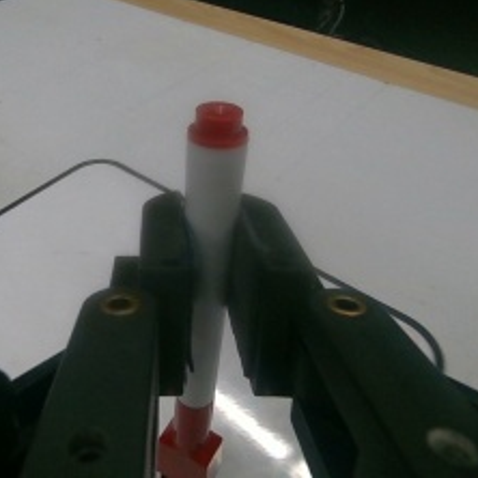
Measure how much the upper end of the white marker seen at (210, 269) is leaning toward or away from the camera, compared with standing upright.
away by 16°
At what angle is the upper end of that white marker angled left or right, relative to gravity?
0°
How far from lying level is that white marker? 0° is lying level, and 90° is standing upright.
74°
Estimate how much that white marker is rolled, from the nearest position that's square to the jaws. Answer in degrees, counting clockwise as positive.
0
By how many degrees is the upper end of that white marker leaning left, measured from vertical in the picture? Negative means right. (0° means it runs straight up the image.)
-4
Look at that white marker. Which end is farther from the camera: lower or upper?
lower
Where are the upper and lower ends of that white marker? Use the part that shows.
(220, 102) and (198, 448)
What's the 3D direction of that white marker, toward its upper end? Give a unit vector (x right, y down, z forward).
[0.08, -0.87, -0.48]
